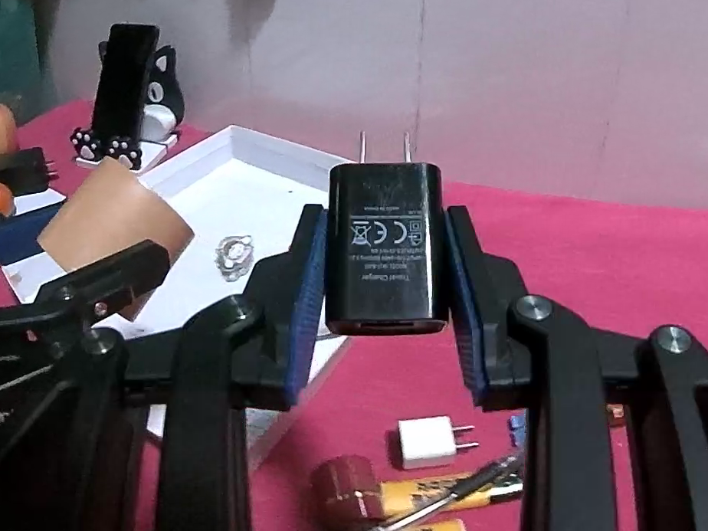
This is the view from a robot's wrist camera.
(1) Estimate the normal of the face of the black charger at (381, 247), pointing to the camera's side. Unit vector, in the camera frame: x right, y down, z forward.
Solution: [-0.07, -0.25, -0.97]
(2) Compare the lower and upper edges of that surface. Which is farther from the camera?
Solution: upper
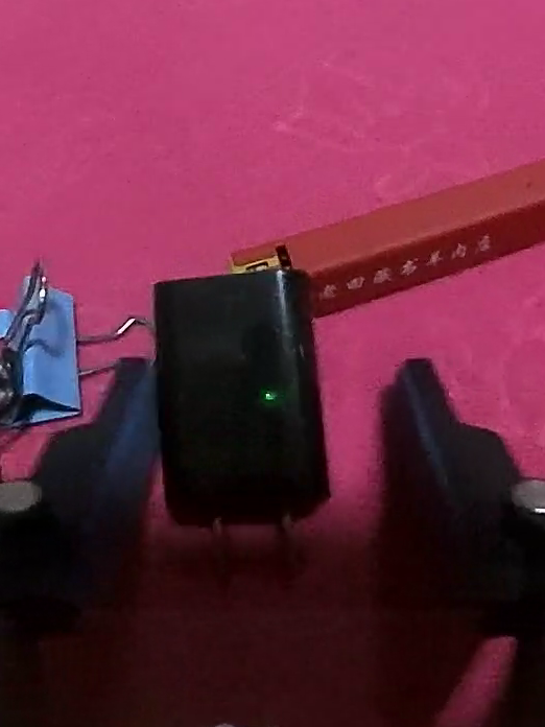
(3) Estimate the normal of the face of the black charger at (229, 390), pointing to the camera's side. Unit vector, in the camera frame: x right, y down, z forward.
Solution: [-0.10, -0.12, -0.99]
